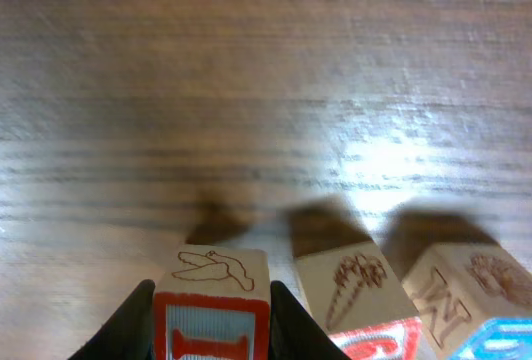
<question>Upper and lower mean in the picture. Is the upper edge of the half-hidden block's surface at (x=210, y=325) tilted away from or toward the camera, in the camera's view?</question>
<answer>Toward the camera.</answer>
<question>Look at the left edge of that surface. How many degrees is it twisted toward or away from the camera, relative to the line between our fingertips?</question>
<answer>Away from the camera by 3°.</answer>
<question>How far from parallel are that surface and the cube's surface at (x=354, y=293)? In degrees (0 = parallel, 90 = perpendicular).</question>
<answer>66°.</answer>
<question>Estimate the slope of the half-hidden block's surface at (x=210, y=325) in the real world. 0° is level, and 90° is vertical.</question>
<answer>24°.</answer>
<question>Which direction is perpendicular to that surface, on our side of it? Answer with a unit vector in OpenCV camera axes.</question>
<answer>(0.11, 0.21, -0.97)</answer>
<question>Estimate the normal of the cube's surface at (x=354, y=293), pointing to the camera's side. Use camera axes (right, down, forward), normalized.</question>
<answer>(-0.12, -0.79, -0.60)</answer>
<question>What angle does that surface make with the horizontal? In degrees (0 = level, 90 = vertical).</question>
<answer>90°.</answer>
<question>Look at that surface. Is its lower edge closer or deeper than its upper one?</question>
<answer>Closer.</answer>
